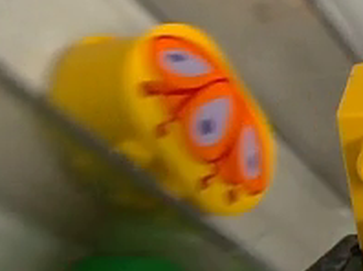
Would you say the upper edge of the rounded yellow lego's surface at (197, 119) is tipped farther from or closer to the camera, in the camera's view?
farther
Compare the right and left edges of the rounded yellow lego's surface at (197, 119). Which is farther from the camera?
right
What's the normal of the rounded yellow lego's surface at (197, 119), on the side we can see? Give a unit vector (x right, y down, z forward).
(0.67, -0.10, -0.74)
